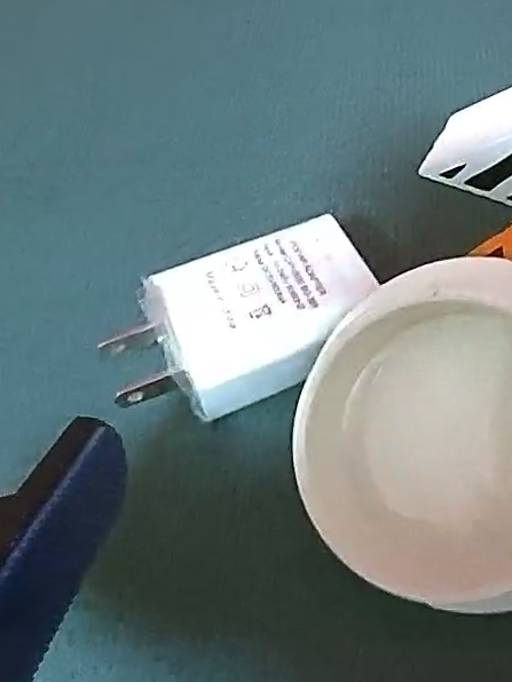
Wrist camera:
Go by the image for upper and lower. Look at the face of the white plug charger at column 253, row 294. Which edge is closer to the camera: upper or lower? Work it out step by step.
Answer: Normal (right, down, forward): [-0.07, -0.52, -0.85]
Result: lower
